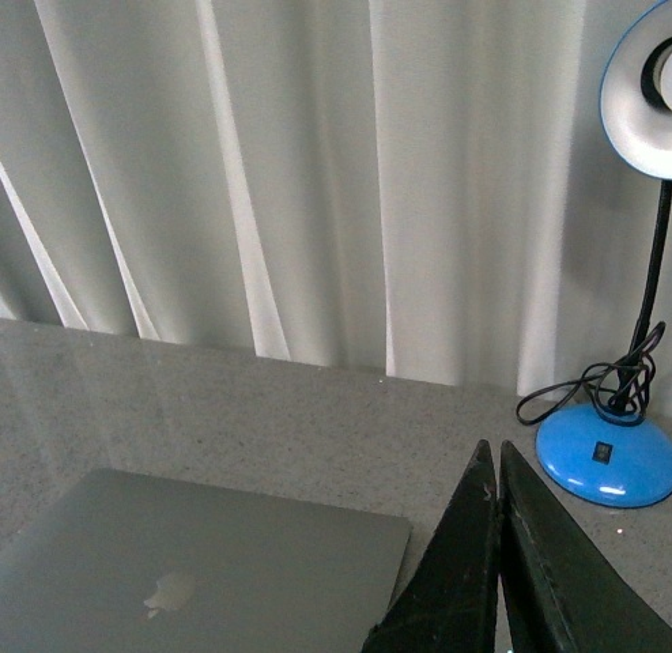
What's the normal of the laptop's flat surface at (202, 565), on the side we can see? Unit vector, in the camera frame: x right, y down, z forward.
[-0.09, -0.88, -0.47]
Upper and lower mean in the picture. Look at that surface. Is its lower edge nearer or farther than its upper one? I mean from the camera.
nearer
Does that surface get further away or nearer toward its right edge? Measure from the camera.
nearer
